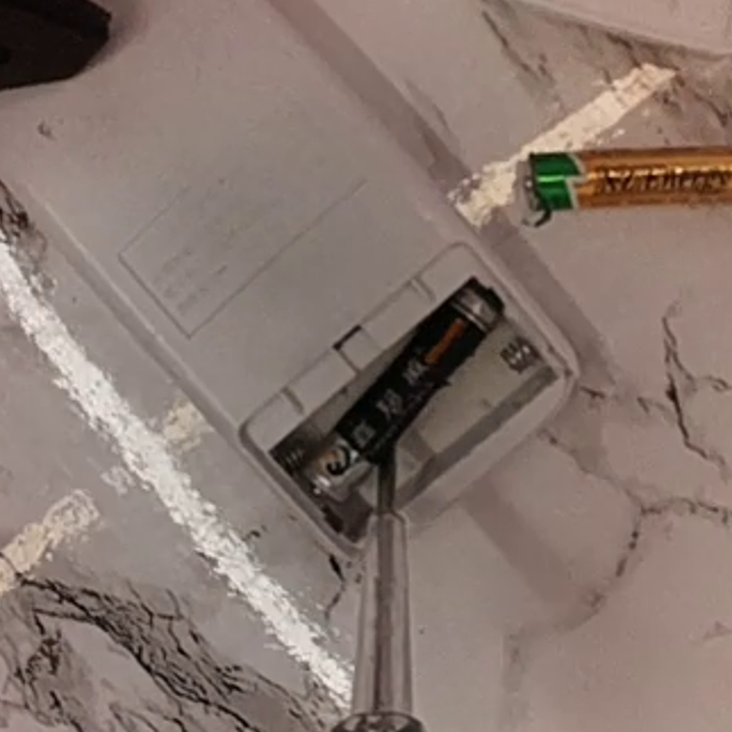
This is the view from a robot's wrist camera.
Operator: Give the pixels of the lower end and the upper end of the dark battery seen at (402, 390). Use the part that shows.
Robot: (315, 492) and (489, 288)
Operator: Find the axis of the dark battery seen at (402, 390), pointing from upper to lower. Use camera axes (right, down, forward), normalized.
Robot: x=-0.64, y=0.76, z=0.09
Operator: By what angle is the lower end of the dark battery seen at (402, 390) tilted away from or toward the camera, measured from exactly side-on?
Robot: away by 5 deg
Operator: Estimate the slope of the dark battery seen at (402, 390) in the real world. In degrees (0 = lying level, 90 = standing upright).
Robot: 1 deg
